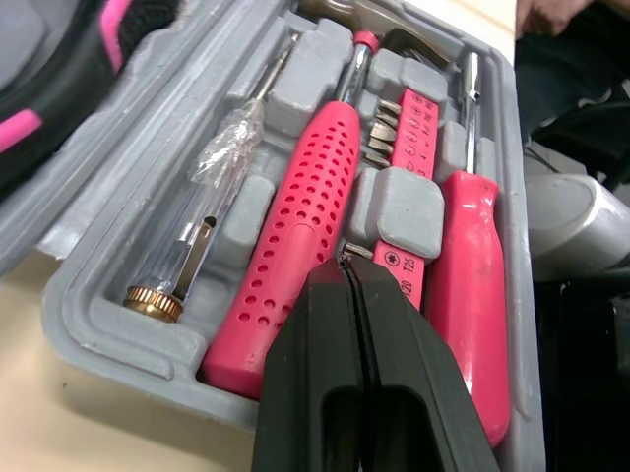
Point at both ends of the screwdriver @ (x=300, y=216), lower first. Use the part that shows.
(x=226, y=391) and (x=376, y=36)
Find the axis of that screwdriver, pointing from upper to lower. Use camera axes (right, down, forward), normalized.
[-0.29, 0.76, -0.58]
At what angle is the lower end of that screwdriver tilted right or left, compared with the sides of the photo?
23 deg left
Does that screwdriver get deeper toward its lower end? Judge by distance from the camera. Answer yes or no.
no
